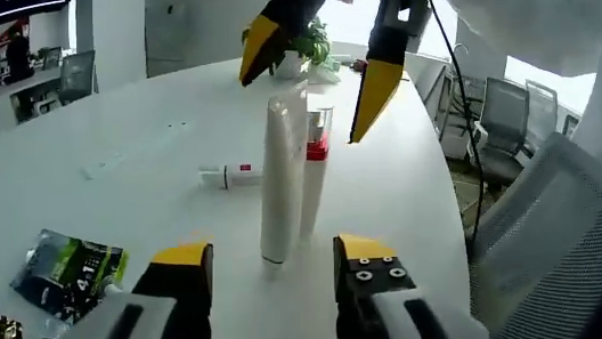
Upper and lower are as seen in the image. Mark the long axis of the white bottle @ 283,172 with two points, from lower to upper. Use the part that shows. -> 277,264 and 288,80
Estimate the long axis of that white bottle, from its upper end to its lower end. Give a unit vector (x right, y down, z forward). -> (-0.08, 0.83, 0.55)
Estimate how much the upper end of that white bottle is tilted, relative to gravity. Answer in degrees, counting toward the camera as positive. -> 0
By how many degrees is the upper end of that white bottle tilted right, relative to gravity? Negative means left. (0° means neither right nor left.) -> -1
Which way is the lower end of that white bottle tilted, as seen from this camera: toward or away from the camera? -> Away.
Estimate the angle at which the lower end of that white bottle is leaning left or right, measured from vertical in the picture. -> Left by 4 degrees.
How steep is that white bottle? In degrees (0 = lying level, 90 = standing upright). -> 89 degrees.
